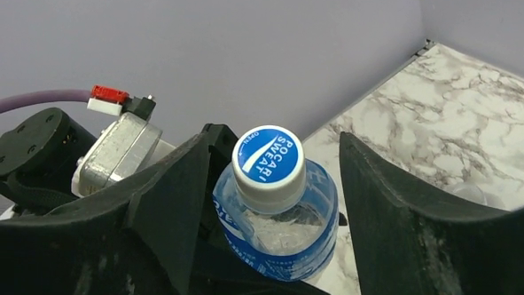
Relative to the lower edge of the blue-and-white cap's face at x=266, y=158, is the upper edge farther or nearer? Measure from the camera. farther
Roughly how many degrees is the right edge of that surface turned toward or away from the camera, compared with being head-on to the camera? 6° toward
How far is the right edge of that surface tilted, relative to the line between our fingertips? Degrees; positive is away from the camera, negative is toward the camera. -1
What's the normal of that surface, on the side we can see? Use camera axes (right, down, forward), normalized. [-0.11, -0.29, -0.95]
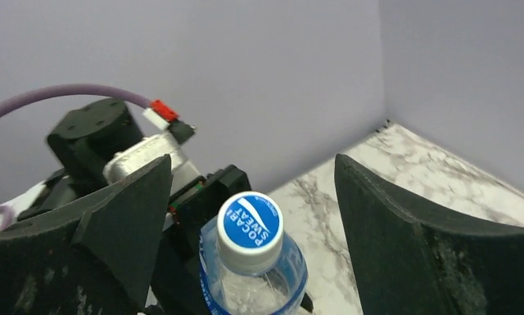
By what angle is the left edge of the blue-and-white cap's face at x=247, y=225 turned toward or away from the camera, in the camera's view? 0°
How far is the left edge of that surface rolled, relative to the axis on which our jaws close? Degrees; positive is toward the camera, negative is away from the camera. 4
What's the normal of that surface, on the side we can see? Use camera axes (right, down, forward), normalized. [0.04, -0.45, -0.89]
